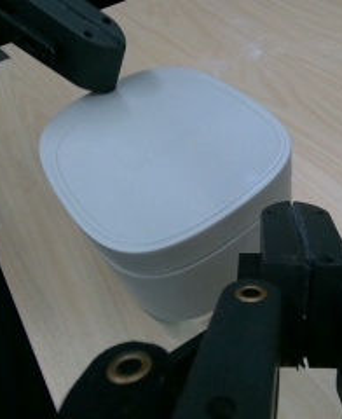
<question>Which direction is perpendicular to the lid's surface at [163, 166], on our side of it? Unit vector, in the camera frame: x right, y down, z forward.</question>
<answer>[-0.26, -0.58, -0.77]</answer>
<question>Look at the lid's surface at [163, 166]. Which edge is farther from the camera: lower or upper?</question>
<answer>Upper.</answer>
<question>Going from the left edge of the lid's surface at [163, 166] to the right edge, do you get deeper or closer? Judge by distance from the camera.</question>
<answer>Closer.</answer>
